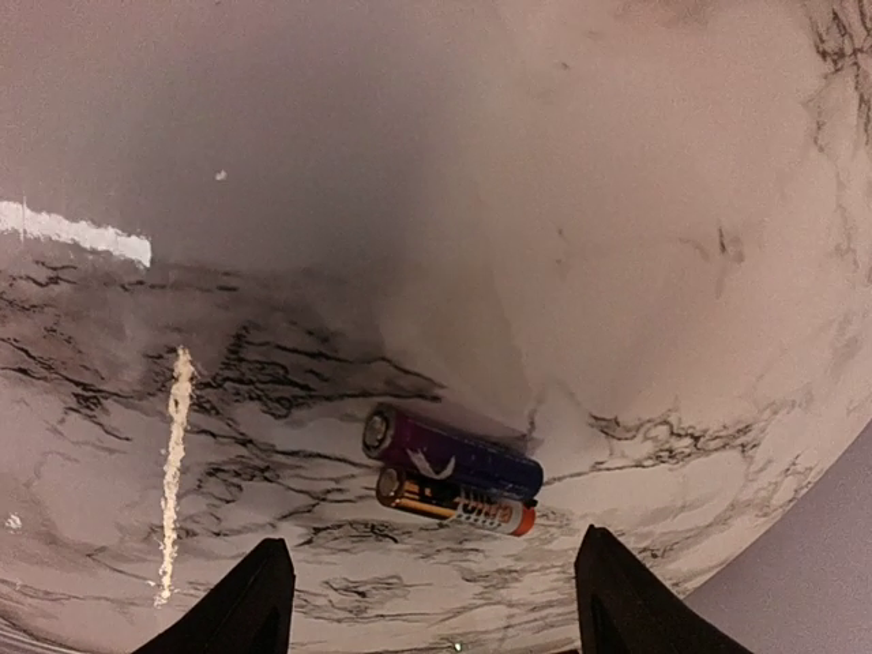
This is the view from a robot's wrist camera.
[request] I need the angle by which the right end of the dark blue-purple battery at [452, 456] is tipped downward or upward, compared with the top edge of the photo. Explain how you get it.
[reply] Ends: right [541, 484]; left [364, 426]
Result: 18° down
